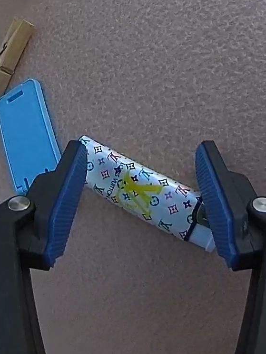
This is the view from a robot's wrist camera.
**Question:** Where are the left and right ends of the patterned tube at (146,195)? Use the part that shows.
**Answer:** (74,146) and (220,239)

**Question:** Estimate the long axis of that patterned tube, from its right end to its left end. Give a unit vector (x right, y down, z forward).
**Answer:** (-0.80, -0.53, 0.28)

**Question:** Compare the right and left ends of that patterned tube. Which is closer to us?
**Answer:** Right.

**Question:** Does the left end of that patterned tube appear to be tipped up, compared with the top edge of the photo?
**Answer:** Yes.

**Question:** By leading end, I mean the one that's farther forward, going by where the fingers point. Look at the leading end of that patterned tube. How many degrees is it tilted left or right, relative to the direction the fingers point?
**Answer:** Left by 57°.

